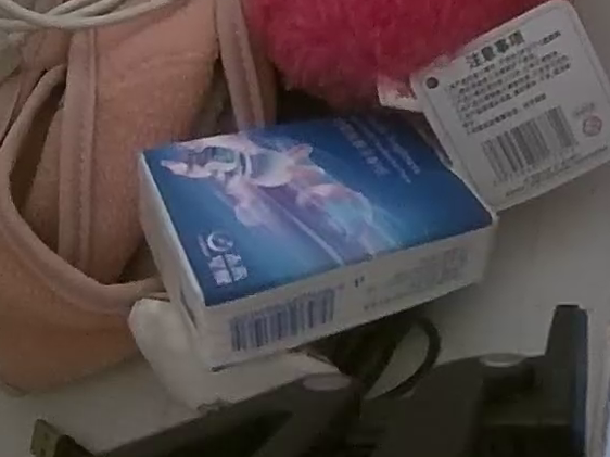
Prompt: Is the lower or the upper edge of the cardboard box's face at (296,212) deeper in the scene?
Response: Upper

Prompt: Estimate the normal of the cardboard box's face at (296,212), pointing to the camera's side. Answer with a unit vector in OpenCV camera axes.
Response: x=0.07, y=-0.63, z=-0.77

